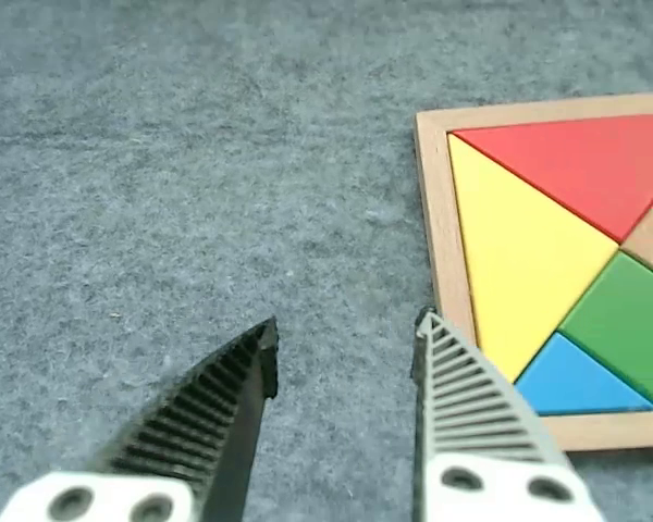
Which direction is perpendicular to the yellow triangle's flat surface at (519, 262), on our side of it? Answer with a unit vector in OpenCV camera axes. x=-0.09, y=-0.34, z=-0.93
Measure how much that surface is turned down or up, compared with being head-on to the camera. 21 deg up.
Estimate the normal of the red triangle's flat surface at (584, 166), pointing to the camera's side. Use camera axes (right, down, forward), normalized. x=-0.08, y=-0.36, z=-0.93
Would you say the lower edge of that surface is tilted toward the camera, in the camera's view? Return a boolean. True
